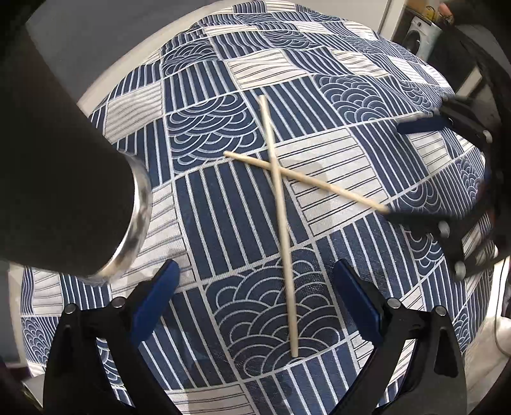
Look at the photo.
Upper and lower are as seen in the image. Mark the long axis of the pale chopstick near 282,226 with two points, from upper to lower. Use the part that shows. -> 262,95 and 294,357
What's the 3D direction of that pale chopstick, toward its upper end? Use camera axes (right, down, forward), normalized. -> [-0.09, -0.95, 0.31]
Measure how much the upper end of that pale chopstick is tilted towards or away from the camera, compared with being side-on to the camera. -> Away by 19 degrees.
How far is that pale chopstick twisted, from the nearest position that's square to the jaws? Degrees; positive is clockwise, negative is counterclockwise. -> -6
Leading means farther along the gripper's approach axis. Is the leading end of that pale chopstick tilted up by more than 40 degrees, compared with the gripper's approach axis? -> Yes.
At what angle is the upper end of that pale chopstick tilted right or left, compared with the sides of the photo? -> Left by 7 degrees.
